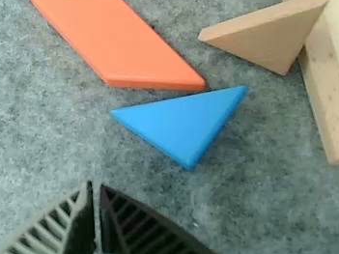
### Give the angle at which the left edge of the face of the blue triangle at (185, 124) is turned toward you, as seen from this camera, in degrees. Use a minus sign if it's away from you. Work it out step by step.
Normal (right, down, forward): [-0.05, -0.29, -0.95]
Result: -1

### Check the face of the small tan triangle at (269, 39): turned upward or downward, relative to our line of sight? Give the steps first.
Normal (right, down, forward): [-0.15, 0.86, -0.48]
Result: down

